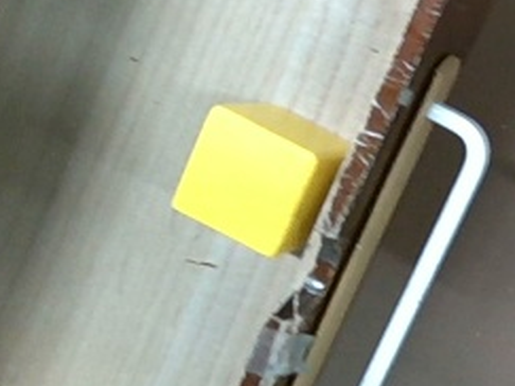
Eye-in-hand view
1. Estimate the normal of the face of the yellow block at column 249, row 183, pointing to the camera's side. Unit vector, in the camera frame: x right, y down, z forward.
[-0.47, 0.13, -0.87]
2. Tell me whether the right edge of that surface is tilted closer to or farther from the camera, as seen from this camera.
Closer to the camera.
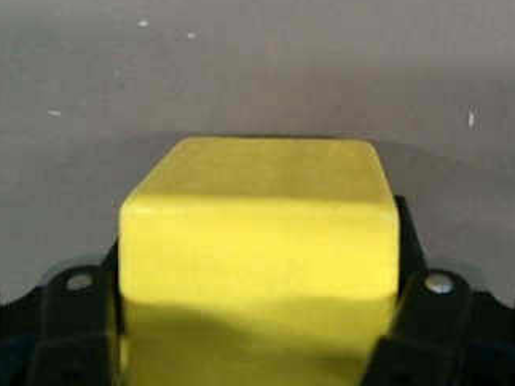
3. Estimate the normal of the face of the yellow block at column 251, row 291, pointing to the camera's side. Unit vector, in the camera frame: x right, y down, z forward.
[-0.11, 0.32, -0.94]
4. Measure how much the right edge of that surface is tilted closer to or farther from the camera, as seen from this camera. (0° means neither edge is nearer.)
Closer to the camera by 7 degrees.
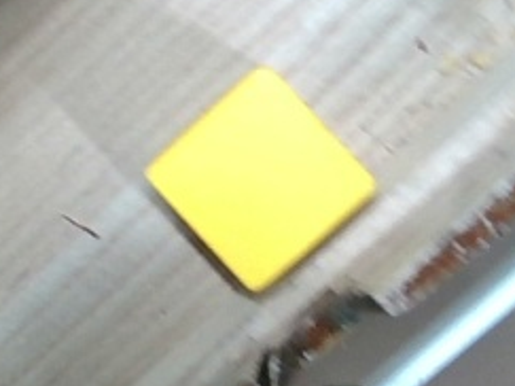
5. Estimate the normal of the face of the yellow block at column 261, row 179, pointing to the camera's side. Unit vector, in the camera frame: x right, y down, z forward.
[0.00, 0.16, -0.99]
